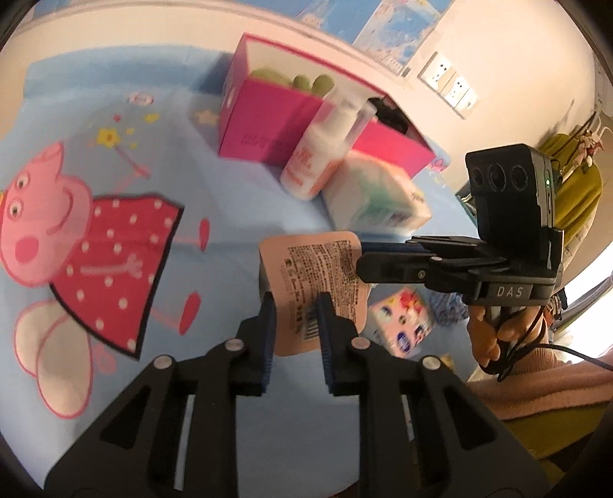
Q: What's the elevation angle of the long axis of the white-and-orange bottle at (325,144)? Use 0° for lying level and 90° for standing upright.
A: 83°
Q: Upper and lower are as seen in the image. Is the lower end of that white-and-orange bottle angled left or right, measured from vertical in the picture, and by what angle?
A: left by 34°
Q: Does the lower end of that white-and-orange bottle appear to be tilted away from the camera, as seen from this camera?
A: yes
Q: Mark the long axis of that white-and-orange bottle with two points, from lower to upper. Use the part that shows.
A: (292,195) and (359,95)
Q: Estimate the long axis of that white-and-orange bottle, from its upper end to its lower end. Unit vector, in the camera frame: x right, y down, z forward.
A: [-0.49, 0.58, 0.65]
